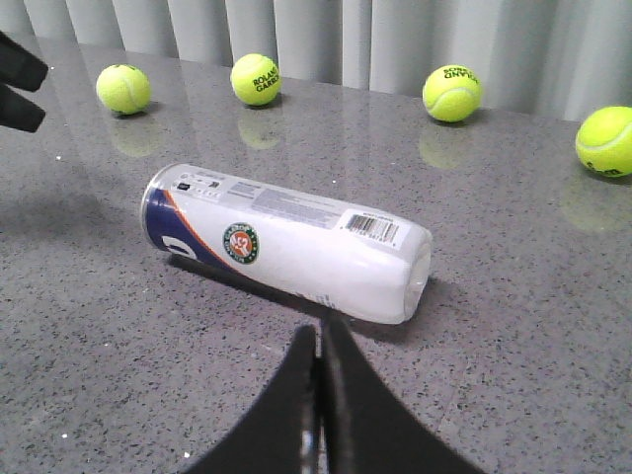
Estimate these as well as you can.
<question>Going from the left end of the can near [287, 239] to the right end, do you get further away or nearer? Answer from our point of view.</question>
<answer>Nearer.</answer>
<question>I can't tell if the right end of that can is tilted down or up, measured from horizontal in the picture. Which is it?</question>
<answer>Down.</answer>
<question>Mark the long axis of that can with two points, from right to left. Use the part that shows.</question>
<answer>[425, 284] and [144, 192]</answer>
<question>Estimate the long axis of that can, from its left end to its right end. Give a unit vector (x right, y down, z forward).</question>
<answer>x=0.89, y=0.28, z=-0.36</answer>
